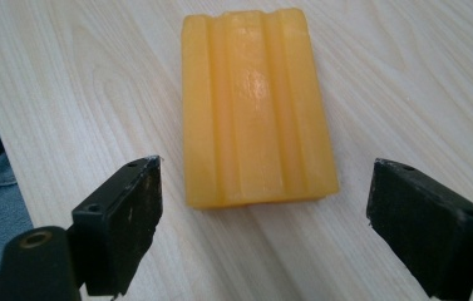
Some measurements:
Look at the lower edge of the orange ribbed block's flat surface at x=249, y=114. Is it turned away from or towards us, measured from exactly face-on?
towards

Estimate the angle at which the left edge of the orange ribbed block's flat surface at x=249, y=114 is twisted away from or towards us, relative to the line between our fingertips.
away by 2 degrees

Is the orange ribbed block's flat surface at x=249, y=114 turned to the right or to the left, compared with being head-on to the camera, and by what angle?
0 degrees

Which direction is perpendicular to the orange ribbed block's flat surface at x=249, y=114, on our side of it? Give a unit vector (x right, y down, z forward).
(-0.04, -0.27, -0.96)

